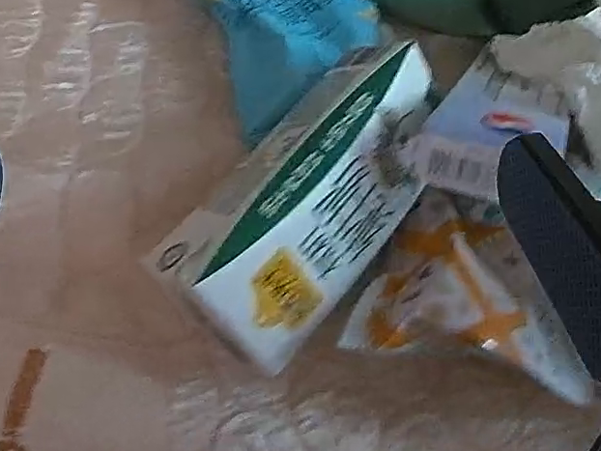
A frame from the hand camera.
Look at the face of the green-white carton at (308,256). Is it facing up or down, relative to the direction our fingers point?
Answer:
up
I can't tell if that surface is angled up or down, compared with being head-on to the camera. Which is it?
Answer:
down
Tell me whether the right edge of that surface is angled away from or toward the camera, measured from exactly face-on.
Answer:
away
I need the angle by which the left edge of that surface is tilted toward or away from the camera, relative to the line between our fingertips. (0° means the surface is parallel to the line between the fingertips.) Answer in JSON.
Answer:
{"direction": "toward", "degrees": 33}
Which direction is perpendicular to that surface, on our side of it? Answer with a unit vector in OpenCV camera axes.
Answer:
(0.62, 0.17, -0.76)
